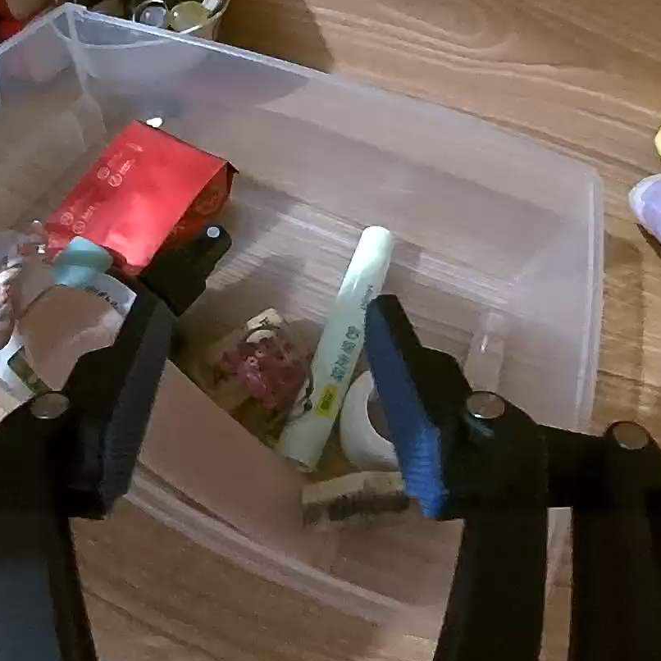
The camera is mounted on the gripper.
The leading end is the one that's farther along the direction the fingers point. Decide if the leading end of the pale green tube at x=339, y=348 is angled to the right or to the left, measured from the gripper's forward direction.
Right.
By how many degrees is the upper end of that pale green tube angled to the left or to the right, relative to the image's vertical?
18 degrees right.
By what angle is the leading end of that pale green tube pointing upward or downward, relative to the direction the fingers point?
28 degrees up.
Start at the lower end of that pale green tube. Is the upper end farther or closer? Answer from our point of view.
Farther.
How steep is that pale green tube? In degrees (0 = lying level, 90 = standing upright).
3 degrees.
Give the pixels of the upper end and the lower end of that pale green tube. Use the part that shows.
x=376, y=225 and x=296, y=468
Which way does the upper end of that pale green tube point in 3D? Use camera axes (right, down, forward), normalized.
[0.27, -0.81, 0.52]
